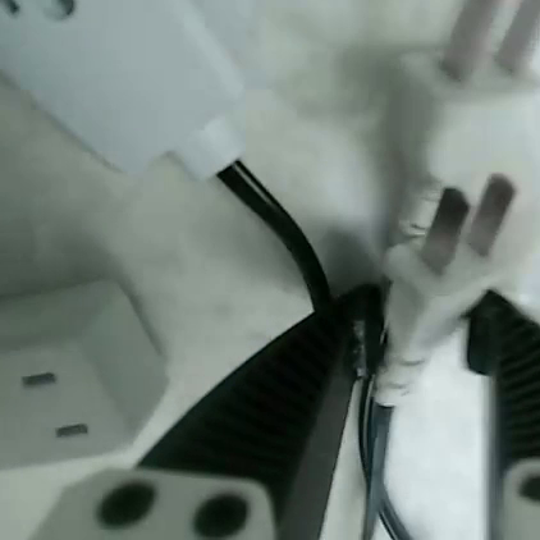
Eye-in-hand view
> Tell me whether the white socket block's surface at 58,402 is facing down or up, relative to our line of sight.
Down.
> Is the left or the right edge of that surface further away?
Left.
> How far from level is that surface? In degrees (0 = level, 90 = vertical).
2 degrees.
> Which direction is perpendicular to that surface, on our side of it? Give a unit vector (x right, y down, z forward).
(-0.19, 0.45, -0.87)
